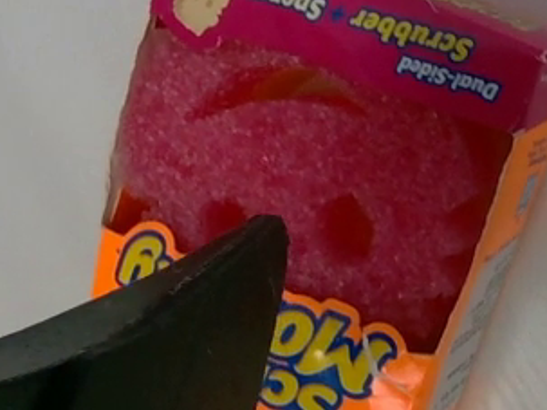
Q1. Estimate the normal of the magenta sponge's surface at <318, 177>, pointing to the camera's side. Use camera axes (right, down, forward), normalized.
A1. [-0.61, 0.22, -0.76]

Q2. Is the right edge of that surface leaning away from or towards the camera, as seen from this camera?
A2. Towards.

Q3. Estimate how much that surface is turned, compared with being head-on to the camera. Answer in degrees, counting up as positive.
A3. -13

